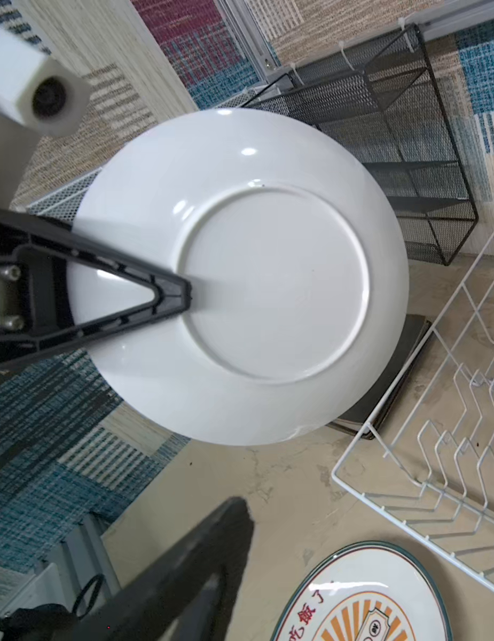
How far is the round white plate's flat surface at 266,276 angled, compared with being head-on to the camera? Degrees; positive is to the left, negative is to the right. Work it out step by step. Normal (right, down, forward): [-0.05, 0.09, -1.00]
Result: 0
